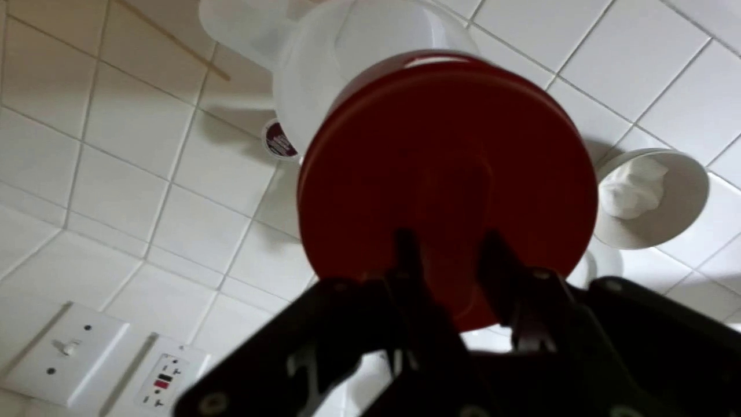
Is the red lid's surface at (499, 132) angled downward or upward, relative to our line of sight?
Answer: Downward
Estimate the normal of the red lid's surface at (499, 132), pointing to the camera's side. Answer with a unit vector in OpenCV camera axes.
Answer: x=-0.01, y=0.49, z=-0.87
